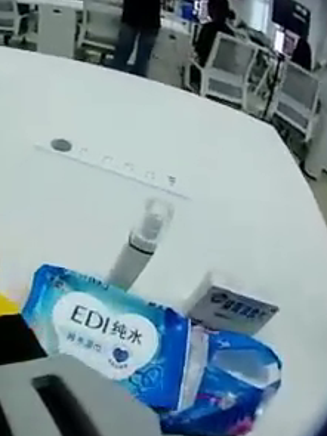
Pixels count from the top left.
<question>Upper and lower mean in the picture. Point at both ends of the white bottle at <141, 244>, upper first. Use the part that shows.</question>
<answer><163, 201> and <116, 286></answer>
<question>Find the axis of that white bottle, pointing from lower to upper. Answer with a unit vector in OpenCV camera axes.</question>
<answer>[0.43, -0.80, -0.43]</answer>
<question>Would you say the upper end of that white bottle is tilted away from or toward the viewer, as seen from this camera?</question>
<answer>Toward the viewer</answer>
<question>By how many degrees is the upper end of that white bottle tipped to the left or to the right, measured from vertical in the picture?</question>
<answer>To the right by 29 deg</answer>
